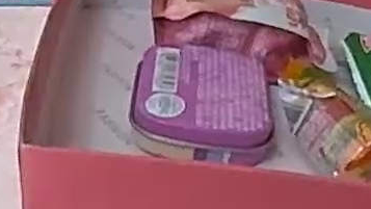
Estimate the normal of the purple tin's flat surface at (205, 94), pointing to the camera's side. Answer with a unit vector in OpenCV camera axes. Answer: (0.11, -0.81, -0.58)
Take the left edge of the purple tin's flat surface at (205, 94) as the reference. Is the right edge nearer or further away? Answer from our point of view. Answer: Further away
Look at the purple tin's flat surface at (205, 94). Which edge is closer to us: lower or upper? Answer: The lower edge
